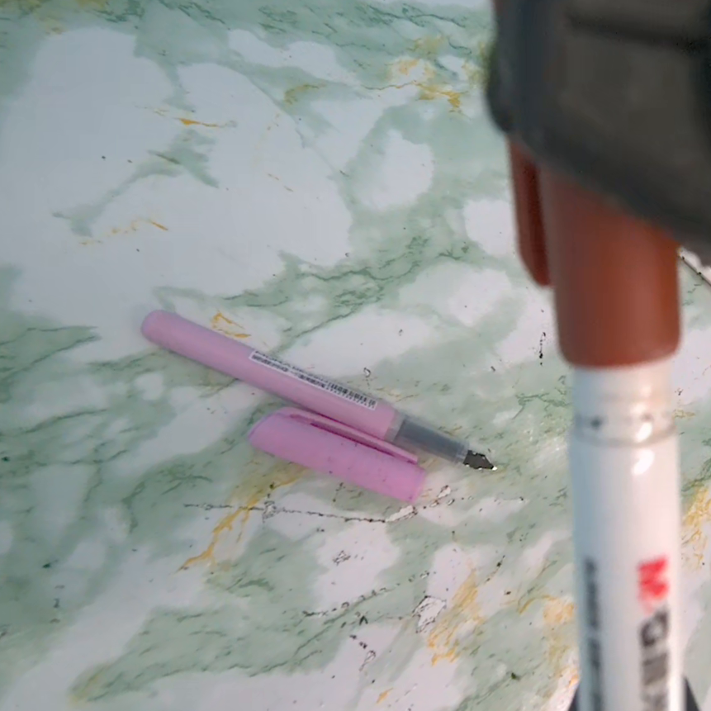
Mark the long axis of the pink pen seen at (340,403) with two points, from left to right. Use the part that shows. (143,321) and (493,467)
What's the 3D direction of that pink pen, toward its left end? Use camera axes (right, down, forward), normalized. [-0.91, -0.42, 0.01]
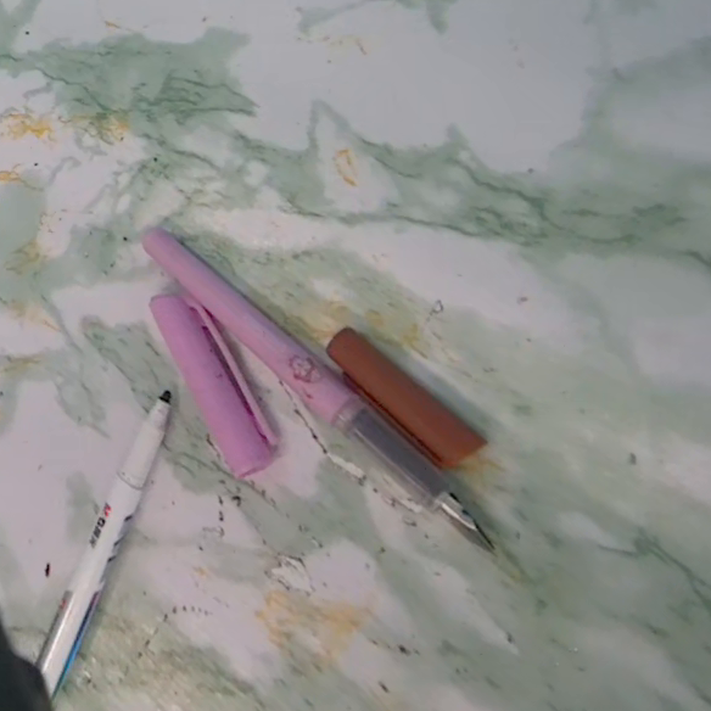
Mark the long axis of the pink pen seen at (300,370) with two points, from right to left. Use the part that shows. (497,545) and (145,232)
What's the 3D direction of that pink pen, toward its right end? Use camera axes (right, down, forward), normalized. [0.75, 0.63, -0.21]
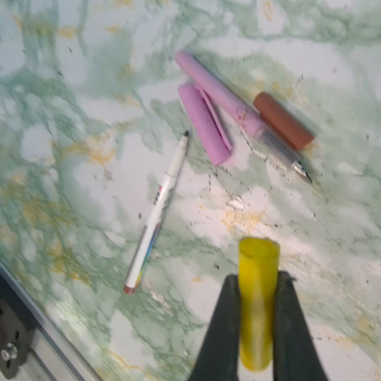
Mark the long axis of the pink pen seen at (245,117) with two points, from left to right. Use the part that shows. (177,52) and (312,181)
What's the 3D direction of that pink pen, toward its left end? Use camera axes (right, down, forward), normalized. [-0.65, -0.70, 0.28]
